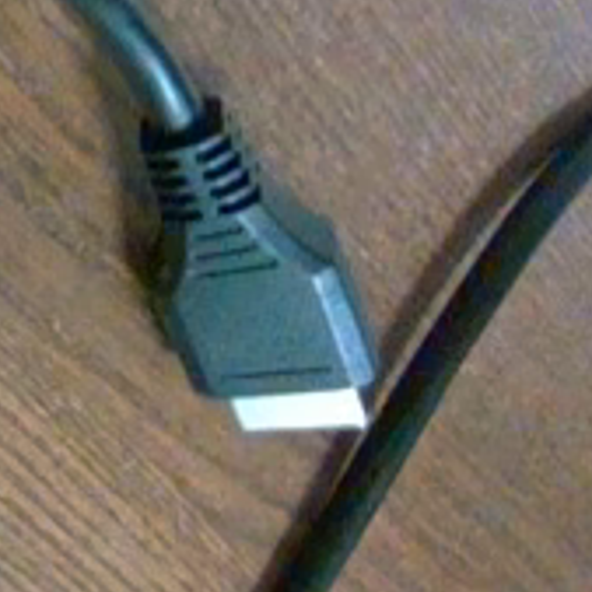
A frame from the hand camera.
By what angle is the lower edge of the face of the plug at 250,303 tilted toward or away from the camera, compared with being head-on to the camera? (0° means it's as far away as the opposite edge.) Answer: 38 degrees away from the camera
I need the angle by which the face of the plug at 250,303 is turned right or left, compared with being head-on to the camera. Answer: 17 degrees right
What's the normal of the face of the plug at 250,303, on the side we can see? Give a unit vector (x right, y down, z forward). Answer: (0.26, 0.59, -0.77)
